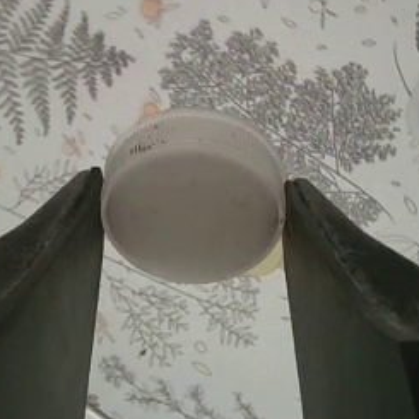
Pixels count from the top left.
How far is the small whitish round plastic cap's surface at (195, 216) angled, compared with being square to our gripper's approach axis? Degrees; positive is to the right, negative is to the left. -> 0
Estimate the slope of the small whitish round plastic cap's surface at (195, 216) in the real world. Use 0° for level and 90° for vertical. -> 35°
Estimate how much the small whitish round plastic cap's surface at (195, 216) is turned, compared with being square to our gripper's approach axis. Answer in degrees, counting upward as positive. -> 19
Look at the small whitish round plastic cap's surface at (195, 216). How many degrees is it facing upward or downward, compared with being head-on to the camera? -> Downward by 41°
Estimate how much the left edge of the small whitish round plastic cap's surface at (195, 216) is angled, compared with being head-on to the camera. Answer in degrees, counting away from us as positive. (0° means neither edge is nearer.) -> 1
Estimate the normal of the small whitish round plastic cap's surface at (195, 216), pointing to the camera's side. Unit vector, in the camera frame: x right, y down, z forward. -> x=0.01, y=0.64, z=-0.77
